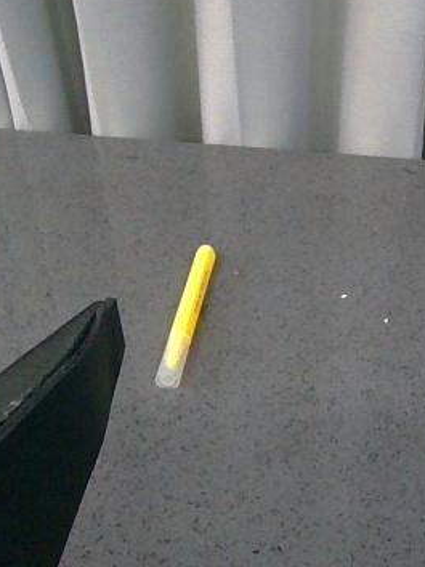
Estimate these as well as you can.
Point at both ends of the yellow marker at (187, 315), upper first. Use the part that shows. (209, 245) and (164, 388)
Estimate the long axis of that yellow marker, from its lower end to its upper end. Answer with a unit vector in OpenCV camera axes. [0.18, -0.66, 0.73]
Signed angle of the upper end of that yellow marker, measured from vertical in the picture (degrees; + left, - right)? -17
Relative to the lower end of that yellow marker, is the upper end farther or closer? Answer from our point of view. farther
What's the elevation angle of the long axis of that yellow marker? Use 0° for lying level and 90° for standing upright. 3 degrees
